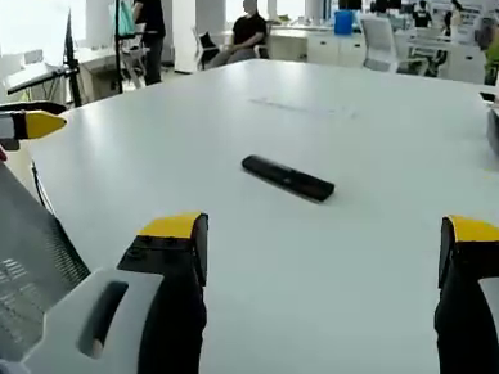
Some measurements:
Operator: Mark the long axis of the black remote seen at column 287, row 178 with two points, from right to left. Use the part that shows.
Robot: column 332, row 194 and column 243, row 159
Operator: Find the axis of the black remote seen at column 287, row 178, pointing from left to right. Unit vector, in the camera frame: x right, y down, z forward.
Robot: x=0.71, y=0.35, z=-0.61
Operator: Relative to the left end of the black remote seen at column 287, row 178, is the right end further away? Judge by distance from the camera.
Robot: no
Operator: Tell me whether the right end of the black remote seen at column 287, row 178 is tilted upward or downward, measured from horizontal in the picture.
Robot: down
